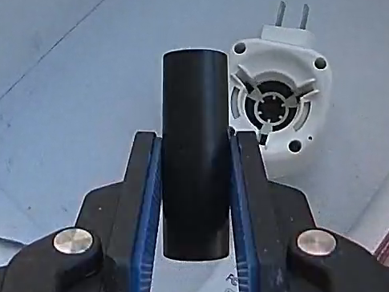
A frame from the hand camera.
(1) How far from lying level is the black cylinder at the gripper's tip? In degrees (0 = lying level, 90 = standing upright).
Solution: 20°
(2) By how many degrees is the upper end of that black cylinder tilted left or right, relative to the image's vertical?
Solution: 0°
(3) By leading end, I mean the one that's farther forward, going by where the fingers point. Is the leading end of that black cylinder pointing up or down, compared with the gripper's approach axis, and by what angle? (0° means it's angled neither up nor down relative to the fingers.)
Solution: up by 65°
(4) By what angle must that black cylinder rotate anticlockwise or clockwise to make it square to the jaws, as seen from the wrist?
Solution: 0°
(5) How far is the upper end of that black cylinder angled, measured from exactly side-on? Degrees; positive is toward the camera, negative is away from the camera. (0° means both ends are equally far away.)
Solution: 6
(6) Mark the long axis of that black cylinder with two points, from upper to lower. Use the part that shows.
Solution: [194, 48] and [194, 261]
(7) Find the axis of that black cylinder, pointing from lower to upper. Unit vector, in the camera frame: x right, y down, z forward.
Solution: [0.00, -1.00, -0.08]
